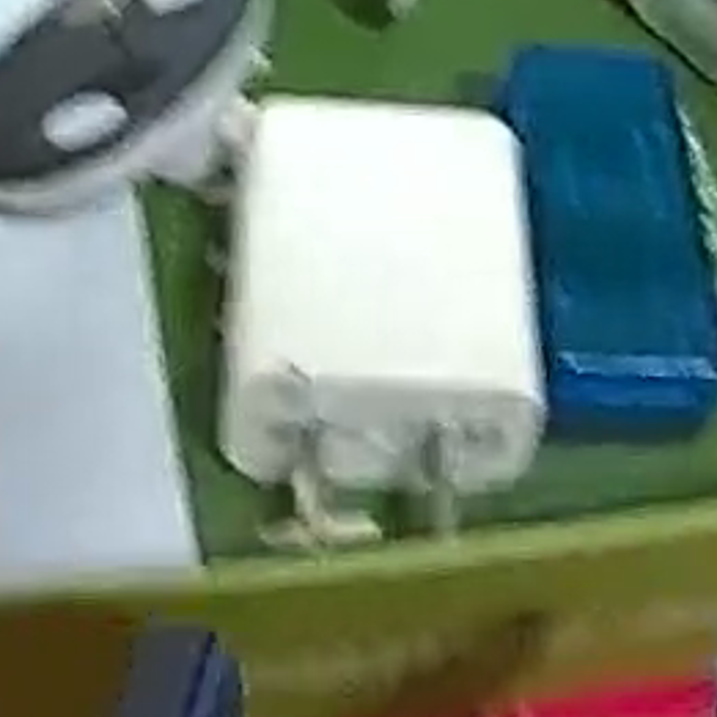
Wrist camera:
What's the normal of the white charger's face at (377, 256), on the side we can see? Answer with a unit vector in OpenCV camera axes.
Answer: [0.12, -0.58, -0.80]
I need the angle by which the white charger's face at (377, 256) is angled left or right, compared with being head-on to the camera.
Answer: right by 9 degrees
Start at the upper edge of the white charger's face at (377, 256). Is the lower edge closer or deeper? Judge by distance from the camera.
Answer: closer
